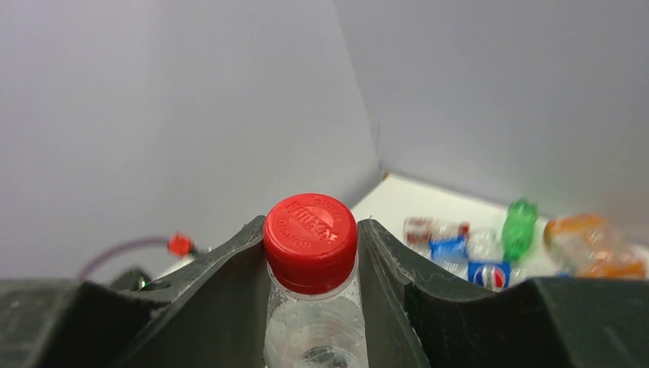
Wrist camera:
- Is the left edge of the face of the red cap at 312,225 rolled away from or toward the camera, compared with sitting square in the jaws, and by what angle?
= 2 degrees away from the camera.
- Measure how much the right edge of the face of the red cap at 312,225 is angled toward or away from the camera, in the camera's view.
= 3 degrees toward the camera.
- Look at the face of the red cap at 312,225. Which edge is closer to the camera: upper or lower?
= The lower edge.
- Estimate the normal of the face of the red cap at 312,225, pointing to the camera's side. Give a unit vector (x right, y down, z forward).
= x=-0.02, y=-0.70, z=-0.72
